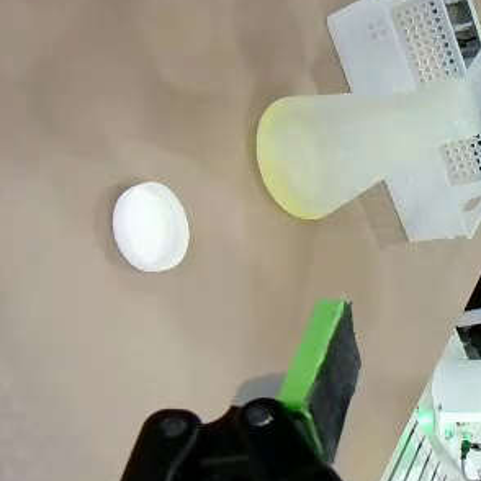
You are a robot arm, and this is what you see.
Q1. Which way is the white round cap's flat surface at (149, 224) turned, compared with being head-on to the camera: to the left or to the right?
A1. right

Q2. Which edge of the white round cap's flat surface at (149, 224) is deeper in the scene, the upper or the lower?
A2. upper

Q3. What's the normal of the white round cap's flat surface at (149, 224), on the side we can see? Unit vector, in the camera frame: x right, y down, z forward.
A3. (0.71, -0.16, -0.68)

